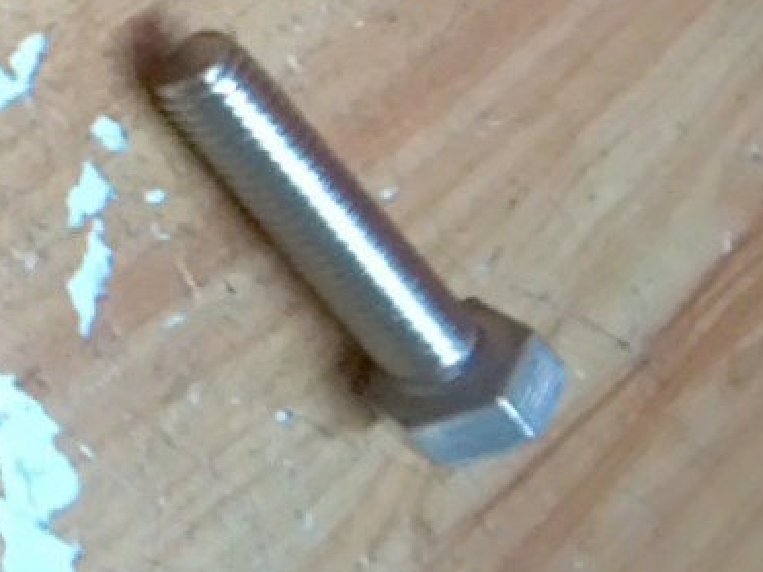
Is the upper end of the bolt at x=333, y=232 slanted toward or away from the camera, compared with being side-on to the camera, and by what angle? Toward by 30°.
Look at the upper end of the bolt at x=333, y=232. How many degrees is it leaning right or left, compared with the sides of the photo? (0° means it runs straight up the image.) Left by 40°.
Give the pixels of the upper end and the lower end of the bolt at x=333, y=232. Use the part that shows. x=177, y=44 and x=512, y=449
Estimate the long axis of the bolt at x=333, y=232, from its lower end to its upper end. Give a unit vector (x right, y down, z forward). [-0.49, -0.70, -0.52]
